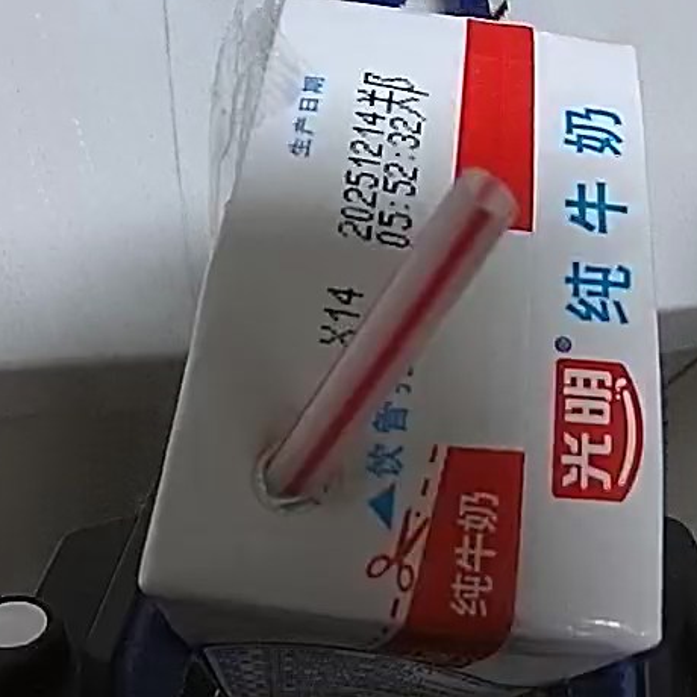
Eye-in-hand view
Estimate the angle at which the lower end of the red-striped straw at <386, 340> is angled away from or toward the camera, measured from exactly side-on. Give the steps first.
Ends: lower <269, 499>; upper <501, 179>
Axis, upper to lower (right, down, forward): [-0.58, 0.81, 0.11]
Result: Away from the camera by 5 degrees.
